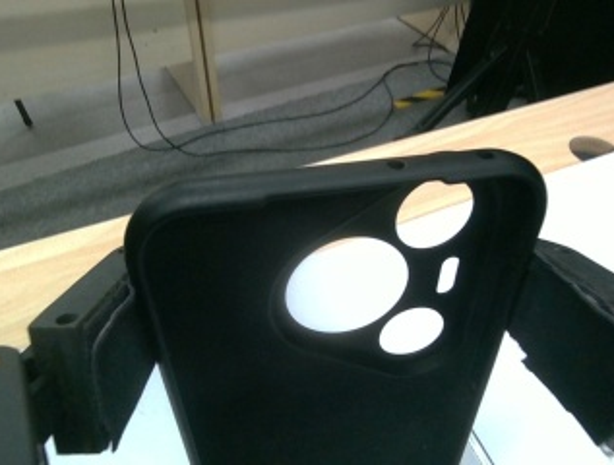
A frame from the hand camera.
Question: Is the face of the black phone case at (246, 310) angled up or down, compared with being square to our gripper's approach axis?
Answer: down

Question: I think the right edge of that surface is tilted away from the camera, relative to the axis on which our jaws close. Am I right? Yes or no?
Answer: yes

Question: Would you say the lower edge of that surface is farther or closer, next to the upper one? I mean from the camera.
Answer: farther

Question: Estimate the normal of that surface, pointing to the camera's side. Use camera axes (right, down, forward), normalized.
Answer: (0.17, 0.48, -0.86)

